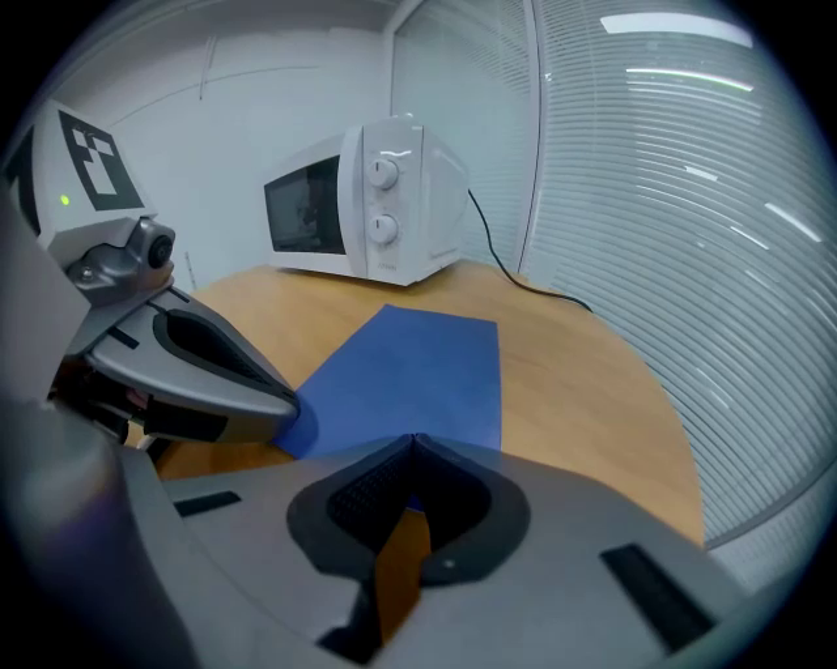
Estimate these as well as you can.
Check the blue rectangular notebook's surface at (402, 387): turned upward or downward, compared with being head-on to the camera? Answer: upward
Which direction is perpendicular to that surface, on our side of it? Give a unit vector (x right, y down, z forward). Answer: (0.04, -0.84, -0.53)
